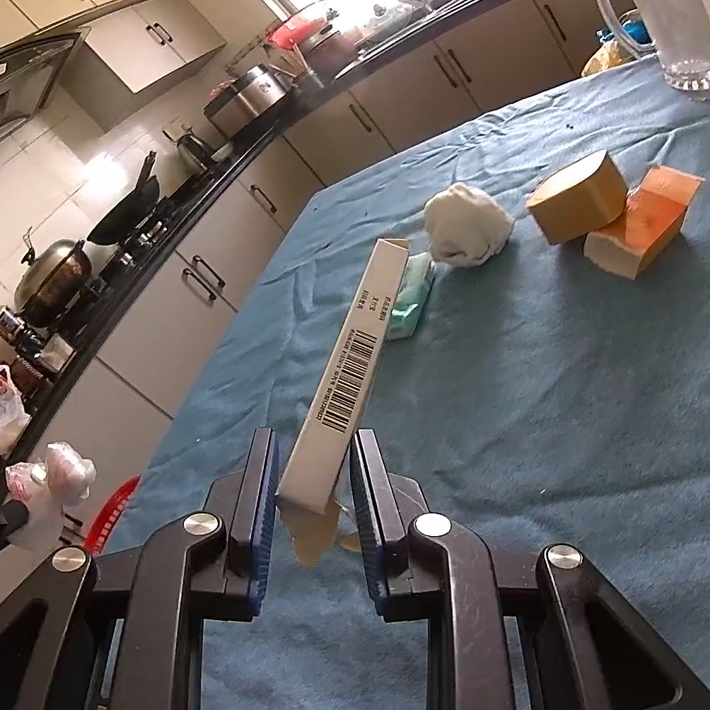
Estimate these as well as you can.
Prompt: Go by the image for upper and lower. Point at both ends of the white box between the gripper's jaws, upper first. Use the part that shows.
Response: (399, 239) and (299, 508)

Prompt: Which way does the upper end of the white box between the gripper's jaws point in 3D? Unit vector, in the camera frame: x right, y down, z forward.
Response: (0.29, -0.76, 0.58)

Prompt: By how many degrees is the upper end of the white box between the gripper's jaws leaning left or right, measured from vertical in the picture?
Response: 20° right

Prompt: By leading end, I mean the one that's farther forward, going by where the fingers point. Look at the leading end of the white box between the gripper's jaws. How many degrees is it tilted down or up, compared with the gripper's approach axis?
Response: 36° up

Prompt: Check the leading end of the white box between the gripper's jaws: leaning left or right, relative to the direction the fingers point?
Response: Right

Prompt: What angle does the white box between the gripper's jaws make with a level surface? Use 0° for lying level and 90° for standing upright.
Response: 1°

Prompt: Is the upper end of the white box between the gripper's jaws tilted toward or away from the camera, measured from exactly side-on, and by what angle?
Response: 37° away from the camera

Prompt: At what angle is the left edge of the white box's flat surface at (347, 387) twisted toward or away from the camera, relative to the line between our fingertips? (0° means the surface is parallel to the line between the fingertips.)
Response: 0°

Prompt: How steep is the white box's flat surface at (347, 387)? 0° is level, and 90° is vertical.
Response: 40°

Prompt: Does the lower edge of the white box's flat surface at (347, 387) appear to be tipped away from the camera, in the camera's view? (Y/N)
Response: N

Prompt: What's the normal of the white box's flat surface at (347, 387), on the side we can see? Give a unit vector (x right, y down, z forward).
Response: (0.10, -0.58, -0.81)

